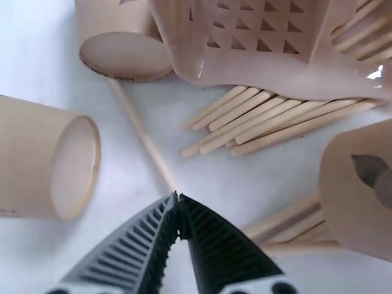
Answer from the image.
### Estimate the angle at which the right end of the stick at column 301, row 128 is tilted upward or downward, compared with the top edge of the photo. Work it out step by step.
Ends: right column 383, row 97; left column 232, row 154
Result: 20° up

